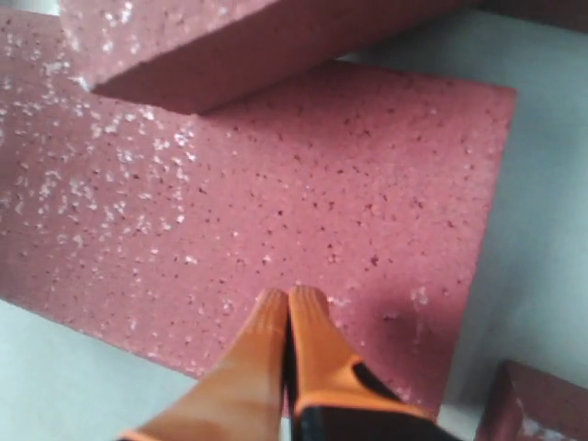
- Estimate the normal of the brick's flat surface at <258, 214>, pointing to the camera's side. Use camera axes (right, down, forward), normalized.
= (-0.30, 0.09, -0.95)
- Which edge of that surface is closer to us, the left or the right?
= The right edge.
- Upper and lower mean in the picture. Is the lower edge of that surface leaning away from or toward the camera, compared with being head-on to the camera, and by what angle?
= Away from the camera by 5 deg.
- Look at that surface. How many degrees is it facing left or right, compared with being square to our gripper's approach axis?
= Left by 19 deg.
